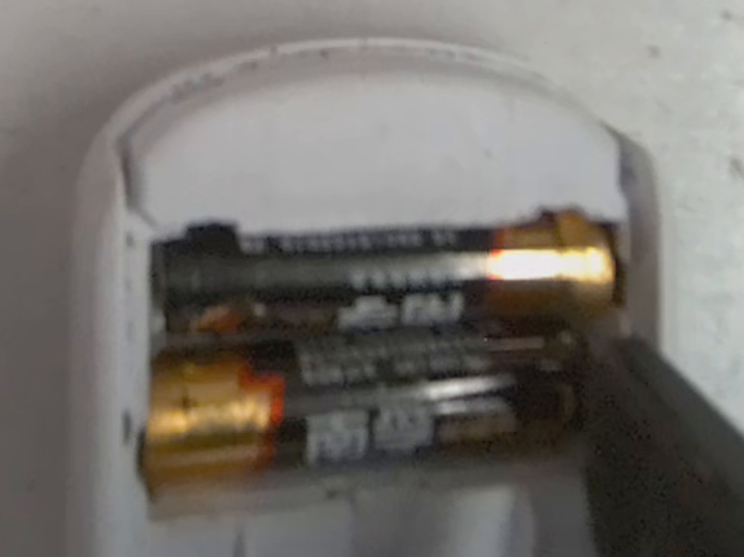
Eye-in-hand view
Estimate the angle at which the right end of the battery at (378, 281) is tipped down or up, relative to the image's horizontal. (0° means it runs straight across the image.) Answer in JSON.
{"direction": "up", "degrees": 2}

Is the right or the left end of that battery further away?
Right.

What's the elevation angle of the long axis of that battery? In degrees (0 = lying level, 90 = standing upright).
4 deg.

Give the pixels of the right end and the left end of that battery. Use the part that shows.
(621, 272) and (153, 289)

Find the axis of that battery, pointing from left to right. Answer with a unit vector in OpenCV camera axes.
(0.97, -0.08, 0.22)

